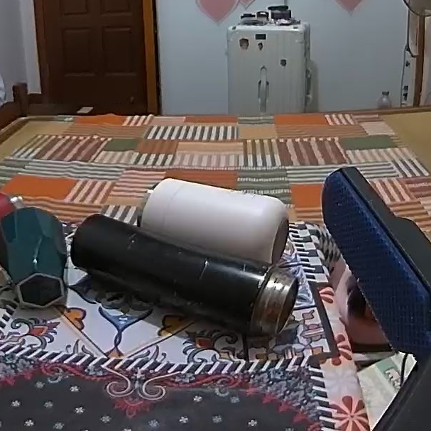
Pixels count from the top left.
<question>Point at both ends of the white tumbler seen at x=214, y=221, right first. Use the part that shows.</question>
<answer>x=286, y=237 and x=143, y=203</answer>
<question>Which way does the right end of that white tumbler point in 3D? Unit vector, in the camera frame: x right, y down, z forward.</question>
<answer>x=0.91, y=0.23, z=-0.35</answer>
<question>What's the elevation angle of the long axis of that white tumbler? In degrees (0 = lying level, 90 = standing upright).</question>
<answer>3°</answer>
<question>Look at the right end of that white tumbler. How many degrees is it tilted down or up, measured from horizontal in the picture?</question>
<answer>Down by 13°</answer>
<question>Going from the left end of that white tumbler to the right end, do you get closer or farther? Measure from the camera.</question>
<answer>Closer</answer>
